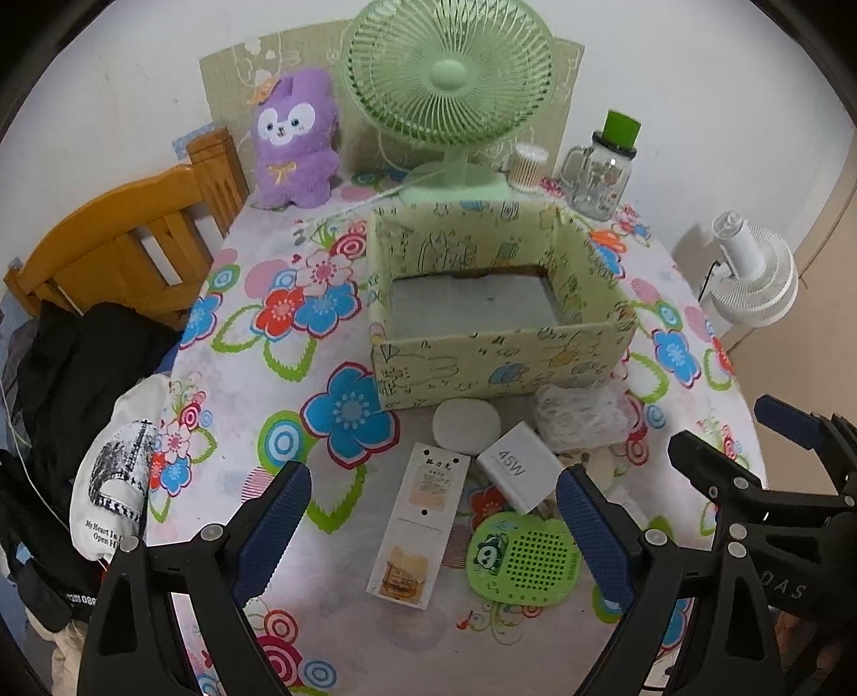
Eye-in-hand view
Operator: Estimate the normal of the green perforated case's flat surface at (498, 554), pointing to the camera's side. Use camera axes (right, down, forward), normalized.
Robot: x=0.02, y=-0.55, z=-0.83
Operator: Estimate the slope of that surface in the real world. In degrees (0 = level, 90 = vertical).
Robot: 0 deg.
